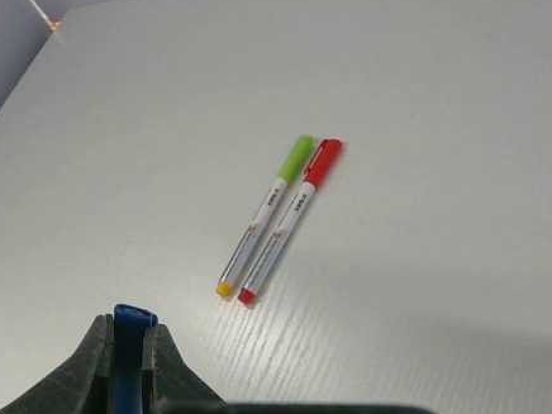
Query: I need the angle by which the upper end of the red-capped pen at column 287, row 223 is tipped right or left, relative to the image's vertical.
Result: 30 degrees right
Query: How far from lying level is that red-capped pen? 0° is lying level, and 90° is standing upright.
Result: 1 degree
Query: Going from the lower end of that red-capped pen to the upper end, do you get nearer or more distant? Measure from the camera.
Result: more distant
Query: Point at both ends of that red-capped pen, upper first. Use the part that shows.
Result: column 335, row 138 and column 242, row 302
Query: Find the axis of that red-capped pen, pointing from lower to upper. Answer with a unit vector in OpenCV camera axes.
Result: [0.45, -0.80, 0.39]
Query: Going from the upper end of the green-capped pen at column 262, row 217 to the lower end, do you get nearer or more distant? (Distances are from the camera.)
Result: nearer
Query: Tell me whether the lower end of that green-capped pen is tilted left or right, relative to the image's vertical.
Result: left
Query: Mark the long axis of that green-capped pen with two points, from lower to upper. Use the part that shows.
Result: column 219, row 294 and column 308, row 135
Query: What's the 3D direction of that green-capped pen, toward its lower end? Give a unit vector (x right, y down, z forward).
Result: [-0.44, 0.80, -0.41]
